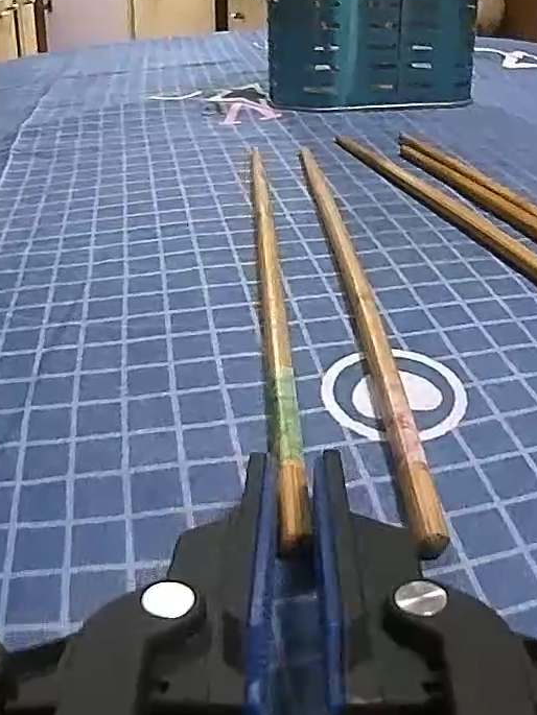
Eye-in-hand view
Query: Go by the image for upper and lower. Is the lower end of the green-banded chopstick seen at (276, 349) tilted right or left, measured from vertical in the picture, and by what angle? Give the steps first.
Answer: Ends: lower (297, 548); upper (256, 149)
Result: Right by 6 degrees
